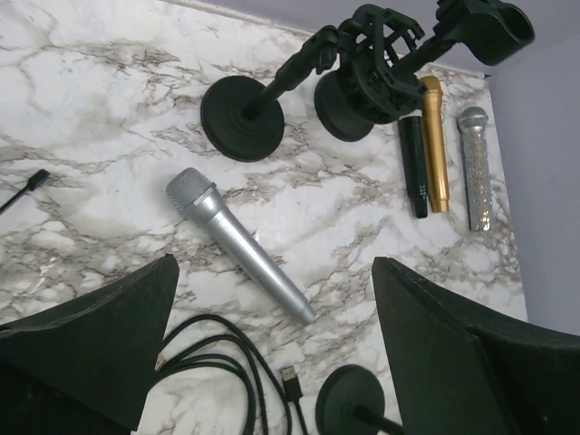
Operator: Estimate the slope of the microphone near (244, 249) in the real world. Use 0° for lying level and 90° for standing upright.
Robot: 5°
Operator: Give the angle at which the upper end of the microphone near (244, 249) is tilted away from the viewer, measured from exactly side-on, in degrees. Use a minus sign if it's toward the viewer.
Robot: -20
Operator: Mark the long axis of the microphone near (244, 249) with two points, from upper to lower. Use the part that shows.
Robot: (176, 176) and (311, 322)
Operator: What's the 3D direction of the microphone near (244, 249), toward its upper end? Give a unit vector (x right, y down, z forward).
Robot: [-0.60, -0.73, -0.33]
